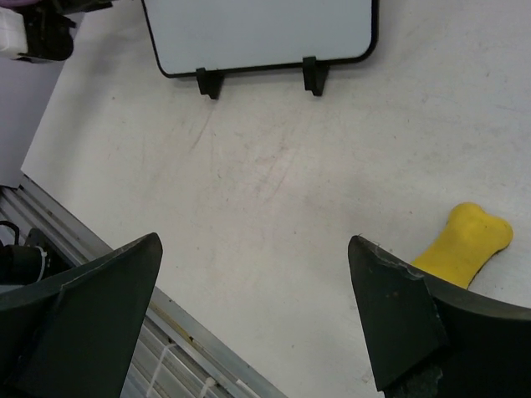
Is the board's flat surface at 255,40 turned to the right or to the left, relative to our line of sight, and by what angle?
37° left
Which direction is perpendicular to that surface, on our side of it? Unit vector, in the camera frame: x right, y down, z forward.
x=-0.57, y=0.42, z=-0.70
